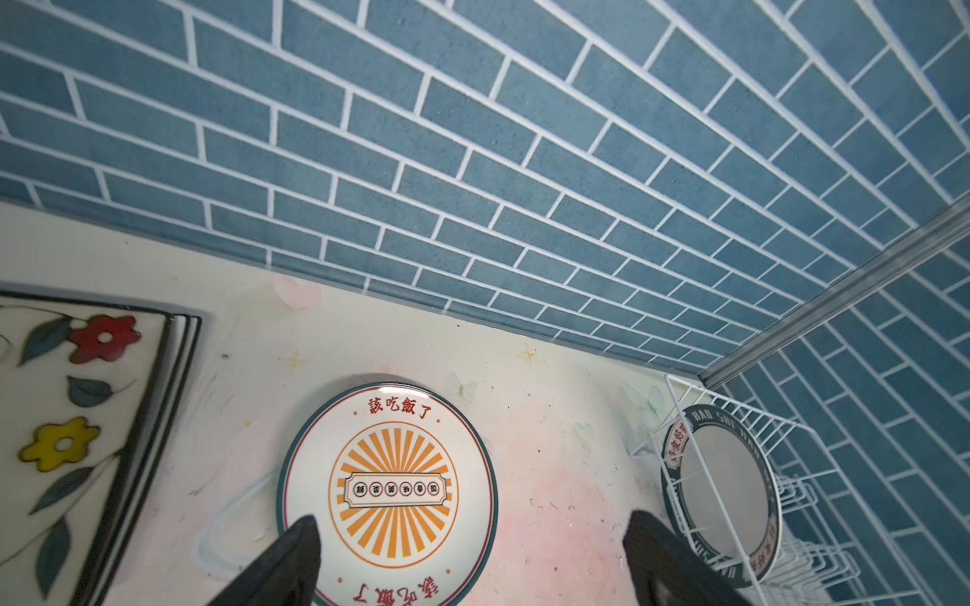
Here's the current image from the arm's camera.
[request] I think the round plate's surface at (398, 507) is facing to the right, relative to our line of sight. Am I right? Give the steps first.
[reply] Normal (right, down, forward): x=0.45, y=-0.65, z=-0.61
Result: Yes
